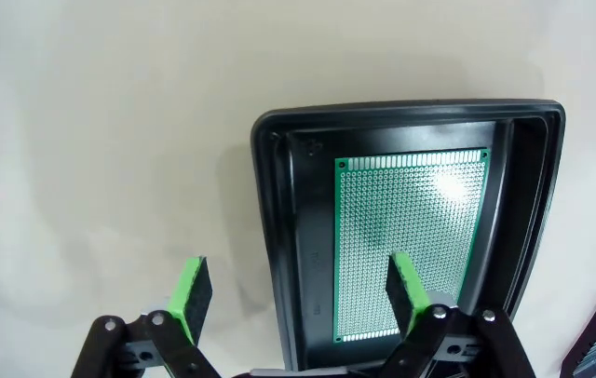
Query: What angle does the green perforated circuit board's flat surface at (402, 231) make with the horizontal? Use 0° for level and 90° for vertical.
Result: 1°
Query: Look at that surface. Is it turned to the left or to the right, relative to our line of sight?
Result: right
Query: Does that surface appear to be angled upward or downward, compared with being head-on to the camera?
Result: down
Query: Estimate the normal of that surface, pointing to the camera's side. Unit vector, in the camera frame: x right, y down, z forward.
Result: [0.07, 0.41, -0.91]
